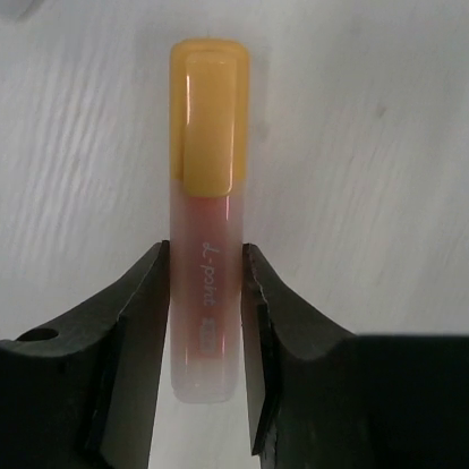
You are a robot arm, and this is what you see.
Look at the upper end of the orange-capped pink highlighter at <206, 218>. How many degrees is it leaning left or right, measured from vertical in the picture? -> 2° right
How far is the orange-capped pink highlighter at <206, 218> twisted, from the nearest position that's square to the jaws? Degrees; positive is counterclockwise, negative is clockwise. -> -3
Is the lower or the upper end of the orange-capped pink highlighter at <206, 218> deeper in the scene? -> Lower
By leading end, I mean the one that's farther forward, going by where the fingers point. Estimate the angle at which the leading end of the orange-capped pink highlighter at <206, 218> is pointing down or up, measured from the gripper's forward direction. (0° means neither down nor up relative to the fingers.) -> 46° up
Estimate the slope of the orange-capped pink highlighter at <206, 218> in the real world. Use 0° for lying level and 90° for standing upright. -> 8°
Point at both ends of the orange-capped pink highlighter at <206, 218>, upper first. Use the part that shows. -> <214, 39> and <199, 402>
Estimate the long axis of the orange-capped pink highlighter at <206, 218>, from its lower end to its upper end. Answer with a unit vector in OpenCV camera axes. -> (0.05, -0.98, -0.18)
